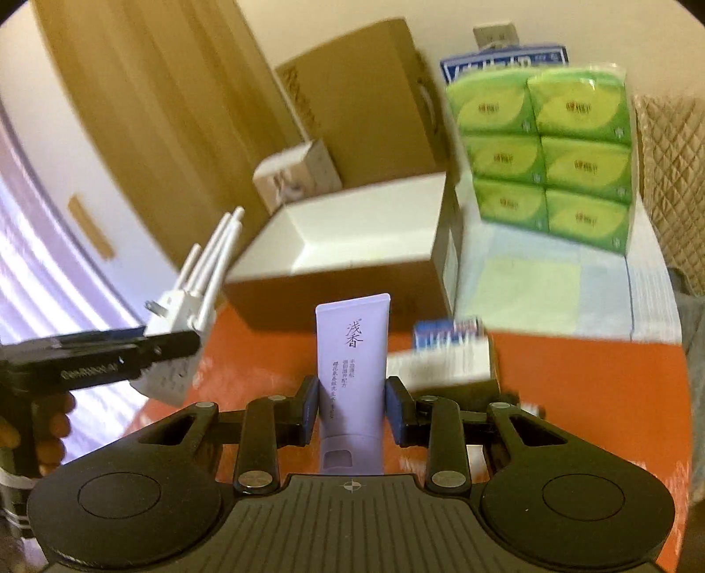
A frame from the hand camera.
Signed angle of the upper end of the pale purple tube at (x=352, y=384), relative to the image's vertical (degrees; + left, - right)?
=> -1
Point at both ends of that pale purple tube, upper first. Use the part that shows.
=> (x=353, y=292) and (x=351, y=475)
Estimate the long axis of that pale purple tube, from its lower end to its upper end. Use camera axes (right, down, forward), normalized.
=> x=0.01, y=-0.93, z=0.36
